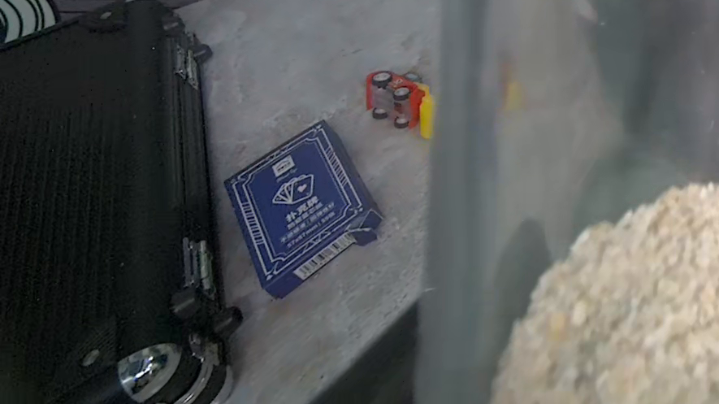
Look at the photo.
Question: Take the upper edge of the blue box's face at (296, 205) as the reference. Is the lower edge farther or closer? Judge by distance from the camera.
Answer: Closer

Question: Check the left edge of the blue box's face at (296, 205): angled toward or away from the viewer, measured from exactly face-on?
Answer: Away from the viewer

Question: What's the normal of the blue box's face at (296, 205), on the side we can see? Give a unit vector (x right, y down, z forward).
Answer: x=-0.42, y=-0.45, z=-0.78

